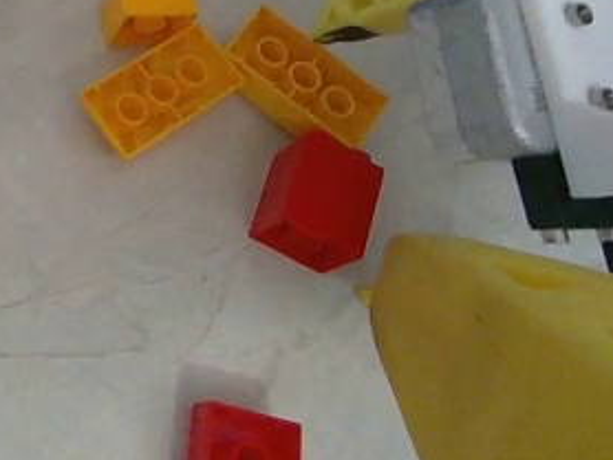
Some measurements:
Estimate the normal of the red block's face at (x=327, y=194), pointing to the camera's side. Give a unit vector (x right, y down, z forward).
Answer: [0.45, -0.21, -0.87]
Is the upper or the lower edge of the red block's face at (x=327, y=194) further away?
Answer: Upper
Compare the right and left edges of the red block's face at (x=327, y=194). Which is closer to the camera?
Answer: Left
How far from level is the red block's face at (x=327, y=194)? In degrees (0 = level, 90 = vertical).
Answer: 2 deg
